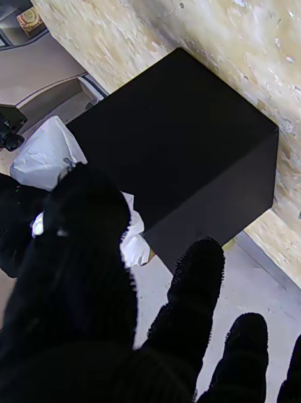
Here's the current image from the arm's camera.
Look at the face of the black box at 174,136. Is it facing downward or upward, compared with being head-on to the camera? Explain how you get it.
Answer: Normal (right, down, forward): [-0.25, -0.47, -0.85]
Result: upward
